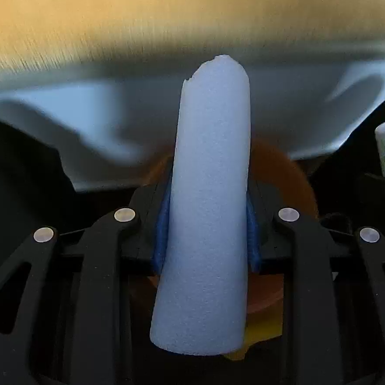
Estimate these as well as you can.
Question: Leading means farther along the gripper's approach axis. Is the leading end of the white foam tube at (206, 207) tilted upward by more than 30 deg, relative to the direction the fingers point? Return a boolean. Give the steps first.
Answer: Ends: upper (217, 55); lower (195, 355)
Axis, lower to upper (right, down, forward): [0.09, -0.96, 0.26]
Fingers: [0.04, -0.57, 0.82]
Result: true

